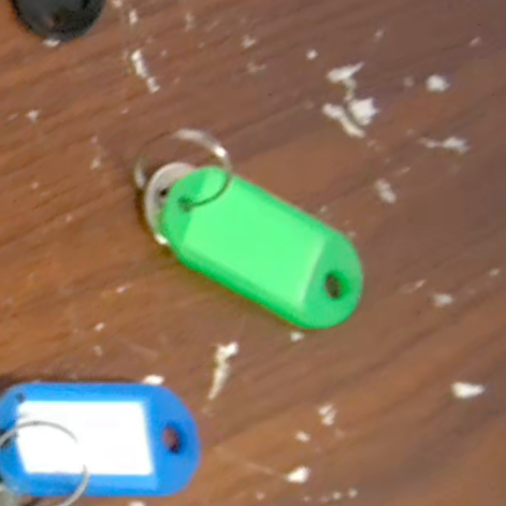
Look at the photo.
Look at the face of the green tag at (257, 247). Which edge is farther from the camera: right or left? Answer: right
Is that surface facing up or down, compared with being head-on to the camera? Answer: up
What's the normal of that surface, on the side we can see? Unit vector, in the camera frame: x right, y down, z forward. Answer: (0.71, -0.25, -0.66)
